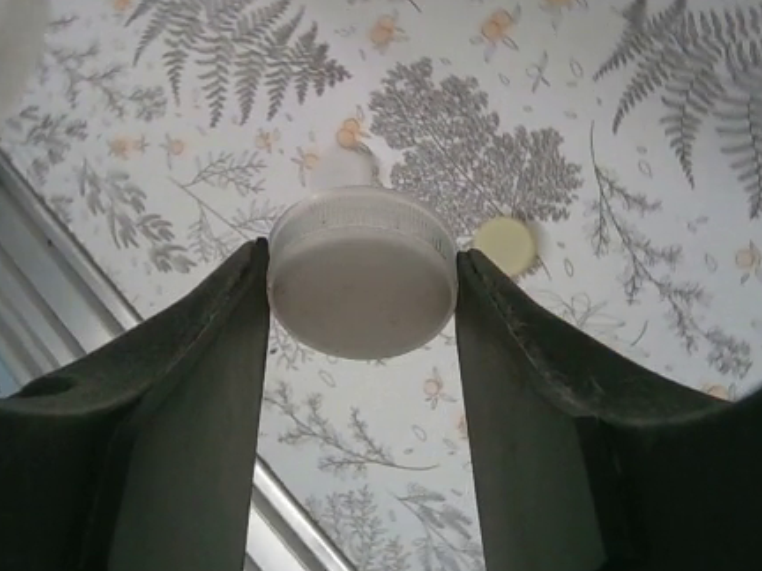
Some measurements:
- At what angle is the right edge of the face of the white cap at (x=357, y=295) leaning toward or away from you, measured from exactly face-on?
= 0 degrees.
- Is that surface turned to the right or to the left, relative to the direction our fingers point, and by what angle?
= To the right by 1 degree.
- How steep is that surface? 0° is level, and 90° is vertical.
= 45 degrees.
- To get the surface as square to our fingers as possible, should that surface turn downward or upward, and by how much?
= Turn it downward by 15 degrees.
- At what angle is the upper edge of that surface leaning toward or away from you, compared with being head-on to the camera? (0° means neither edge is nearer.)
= Toward me by 44 degrees.
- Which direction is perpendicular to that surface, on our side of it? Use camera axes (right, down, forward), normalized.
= (0.03, 0.69, -0.72)
